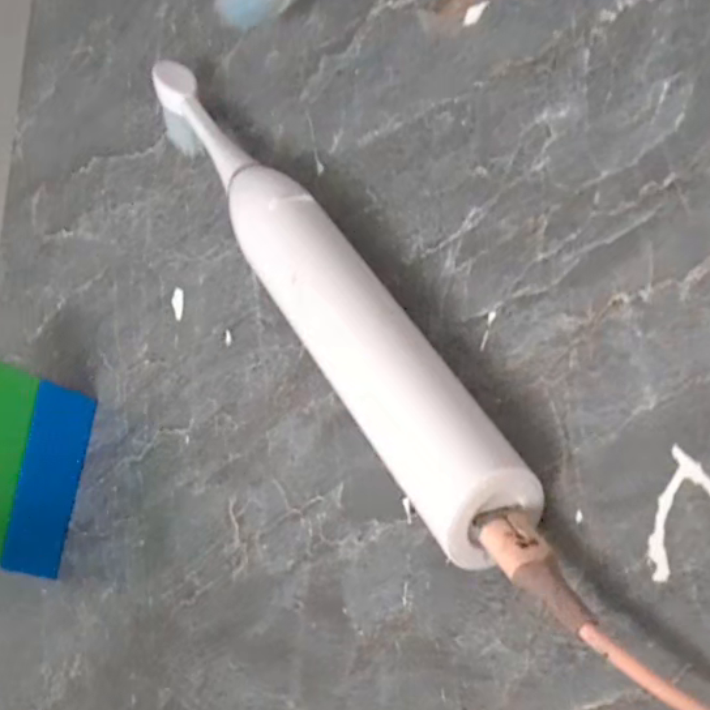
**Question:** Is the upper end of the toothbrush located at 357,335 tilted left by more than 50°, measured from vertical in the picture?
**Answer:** No

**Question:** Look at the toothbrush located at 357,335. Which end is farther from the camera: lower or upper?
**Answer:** The upper end

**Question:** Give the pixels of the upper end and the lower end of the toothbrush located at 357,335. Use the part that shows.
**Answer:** 156,65 and 513,545

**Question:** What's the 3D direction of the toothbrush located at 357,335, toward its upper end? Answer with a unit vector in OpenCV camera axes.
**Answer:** x=-0.39, y=-0.48, z=0.79

